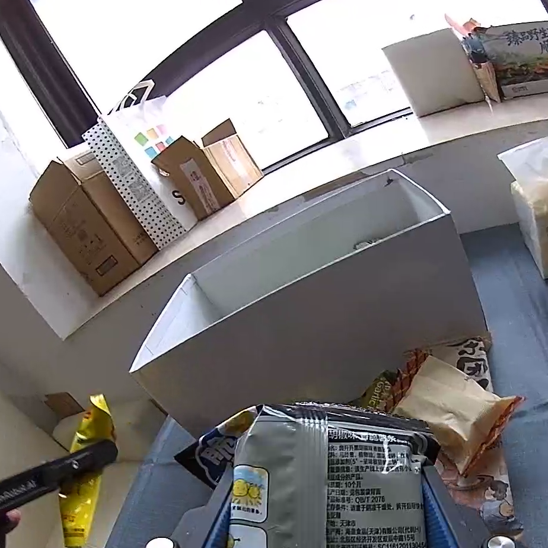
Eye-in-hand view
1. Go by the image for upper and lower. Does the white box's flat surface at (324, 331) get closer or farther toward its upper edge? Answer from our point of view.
Closer
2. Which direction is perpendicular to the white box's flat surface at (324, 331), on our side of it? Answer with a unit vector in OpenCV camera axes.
(-0.08, 0.40, -0.91)
